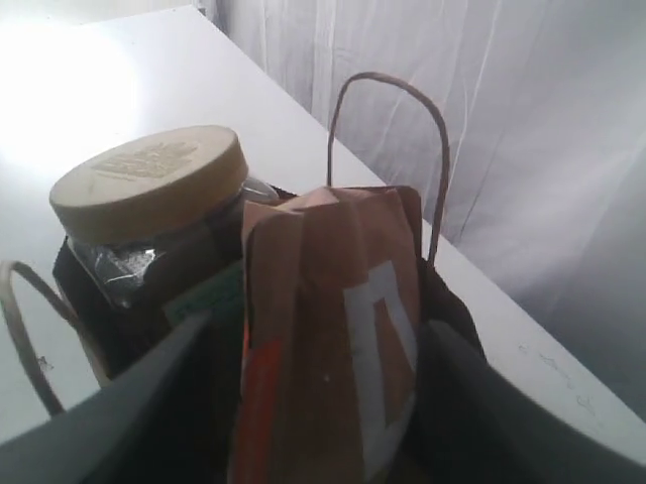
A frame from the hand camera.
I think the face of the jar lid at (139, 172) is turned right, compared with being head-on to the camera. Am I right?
no
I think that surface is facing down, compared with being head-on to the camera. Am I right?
no
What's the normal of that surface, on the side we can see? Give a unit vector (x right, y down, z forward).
x=-0.20, y=-0.83, z=-0.53
